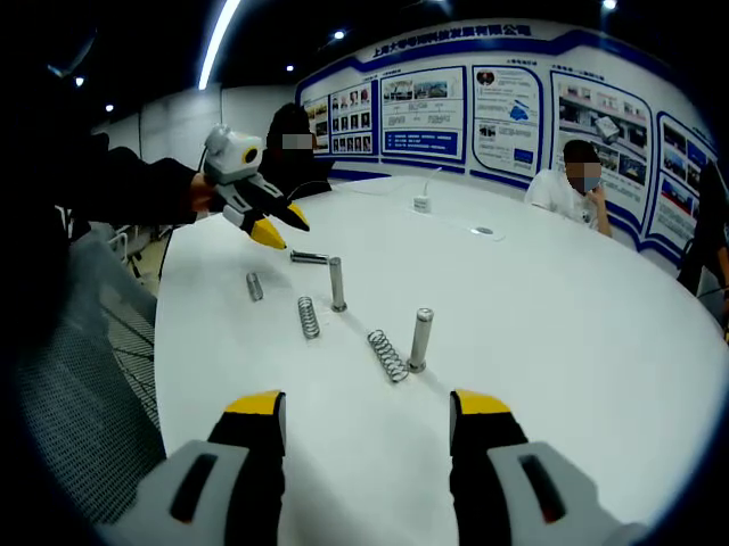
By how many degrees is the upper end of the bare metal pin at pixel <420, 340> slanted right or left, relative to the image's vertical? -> 10° right
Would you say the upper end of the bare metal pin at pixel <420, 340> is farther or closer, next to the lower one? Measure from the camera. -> closer
